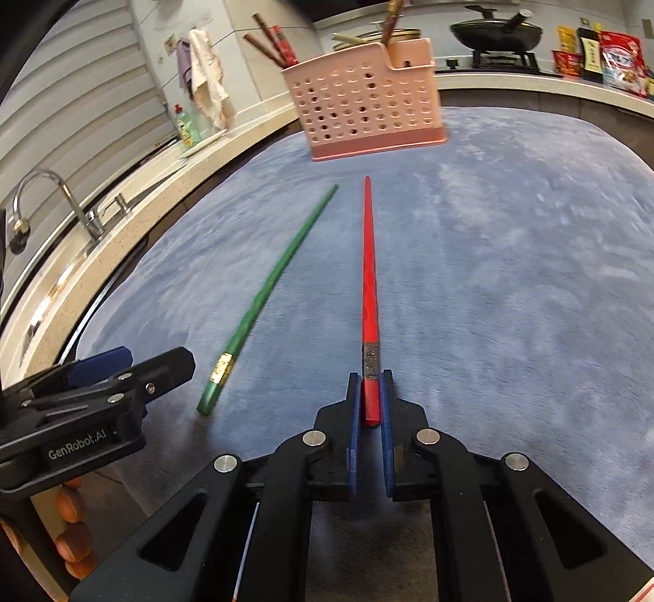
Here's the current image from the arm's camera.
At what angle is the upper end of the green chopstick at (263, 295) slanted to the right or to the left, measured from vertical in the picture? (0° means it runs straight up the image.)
to the right by 30 degrees
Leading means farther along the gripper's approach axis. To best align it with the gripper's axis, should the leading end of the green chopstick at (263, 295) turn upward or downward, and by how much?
turn it downward by 38 degrees
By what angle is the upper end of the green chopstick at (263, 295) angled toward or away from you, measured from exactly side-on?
away from me by 38 degrees
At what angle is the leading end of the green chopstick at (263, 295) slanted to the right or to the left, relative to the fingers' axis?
to the right by 17 degrees
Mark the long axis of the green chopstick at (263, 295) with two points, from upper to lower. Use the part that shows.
(337, 184) and (202, 414)
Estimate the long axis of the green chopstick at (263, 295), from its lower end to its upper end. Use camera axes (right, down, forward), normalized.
(0.33, -0.75, 0.57)
